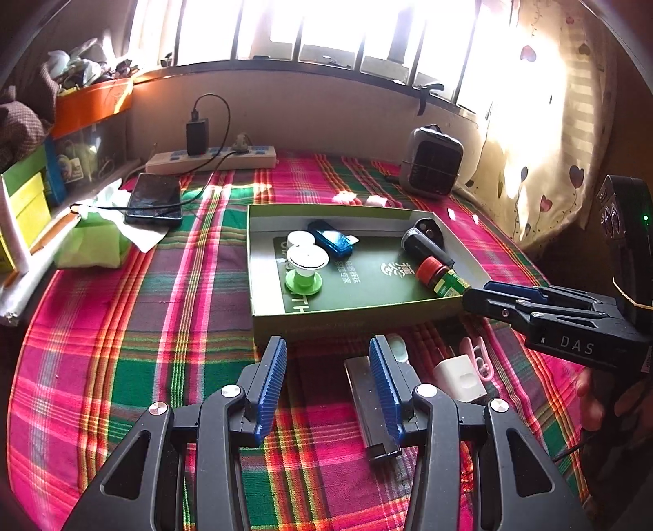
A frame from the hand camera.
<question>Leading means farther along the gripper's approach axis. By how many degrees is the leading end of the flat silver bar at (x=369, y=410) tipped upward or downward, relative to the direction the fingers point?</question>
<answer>29° up</answer>
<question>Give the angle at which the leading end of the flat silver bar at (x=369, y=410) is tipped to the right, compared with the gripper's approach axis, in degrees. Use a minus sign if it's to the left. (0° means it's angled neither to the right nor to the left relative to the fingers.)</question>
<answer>-12</answer>
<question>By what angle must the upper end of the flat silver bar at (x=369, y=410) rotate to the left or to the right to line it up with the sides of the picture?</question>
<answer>turn it 16° right</answer>
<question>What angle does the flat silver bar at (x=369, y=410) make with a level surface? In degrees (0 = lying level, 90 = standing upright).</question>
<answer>1°</answer>
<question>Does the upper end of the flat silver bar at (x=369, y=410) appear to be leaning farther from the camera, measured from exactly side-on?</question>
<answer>yes</answer>
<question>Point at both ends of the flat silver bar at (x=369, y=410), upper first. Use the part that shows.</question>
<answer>(x=354, y=357) and (x=384, y=462)</answer>
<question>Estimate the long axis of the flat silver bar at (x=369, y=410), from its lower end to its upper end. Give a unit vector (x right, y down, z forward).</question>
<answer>(-0.19, -0.65, 0.73)</answer>
